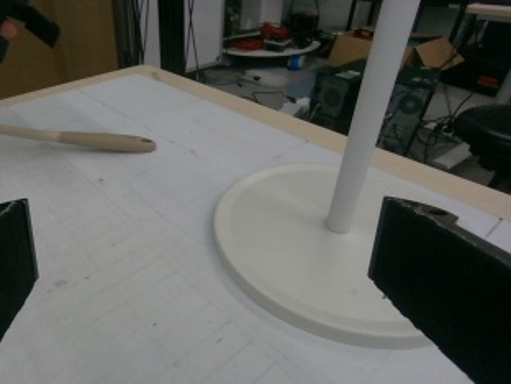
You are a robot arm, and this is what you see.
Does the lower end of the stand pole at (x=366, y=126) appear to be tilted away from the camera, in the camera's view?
yes
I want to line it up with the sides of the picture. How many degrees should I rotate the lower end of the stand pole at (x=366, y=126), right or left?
turn it right by 17°
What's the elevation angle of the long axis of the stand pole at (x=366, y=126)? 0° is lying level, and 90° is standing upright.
88°
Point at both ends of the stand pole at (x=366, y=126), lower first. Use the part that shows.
(x=334, y=232) and (x=403, y=0)
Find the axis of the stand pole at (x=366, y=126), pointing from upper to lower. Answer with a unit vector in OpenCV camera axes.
(-0.10, 0.84, 0.54)
